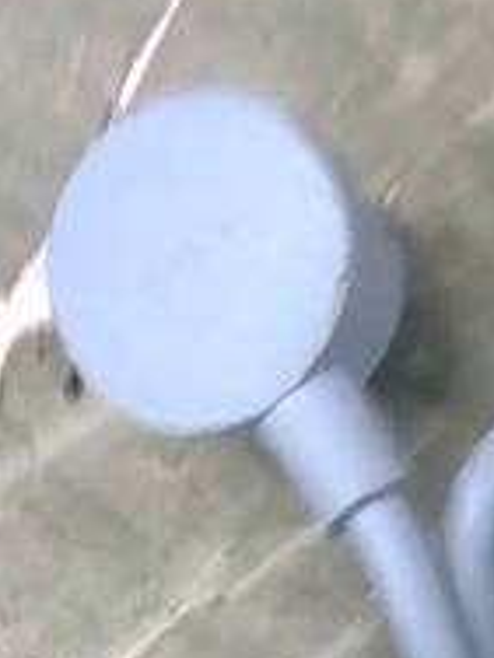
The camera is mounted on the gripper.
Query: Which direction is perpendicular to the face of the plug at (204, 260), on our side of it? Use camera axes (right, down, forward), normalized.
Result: [-0.43, -0.07, -0.90]
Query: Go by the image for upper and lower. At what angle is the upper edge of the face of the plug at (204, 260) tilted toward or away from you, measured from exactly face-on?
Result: Away by 7°
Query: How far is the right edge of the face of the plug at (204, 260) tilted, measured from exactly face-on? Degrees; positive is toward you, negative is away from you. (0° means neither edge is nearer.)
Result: 27
